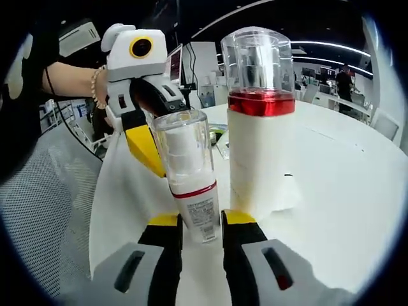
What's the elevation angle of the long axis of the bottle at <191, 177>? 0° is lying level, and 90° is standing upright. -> 84°
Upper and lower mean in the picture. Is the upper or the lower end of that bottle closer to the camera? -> the upper end
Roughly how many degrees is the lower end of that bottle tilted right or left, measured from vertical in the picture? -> 12° right
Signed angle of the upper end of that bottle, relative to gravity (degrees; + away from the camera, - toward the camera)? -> 6
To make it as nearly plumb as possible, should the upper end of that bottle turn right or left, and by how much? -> turn it 1° left
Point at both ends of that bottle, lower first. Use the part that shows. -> <206, 241> and <178, 112>
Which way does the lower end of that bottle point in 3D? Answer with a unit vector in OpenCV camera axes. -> (0.13, 0.91, 0.40)
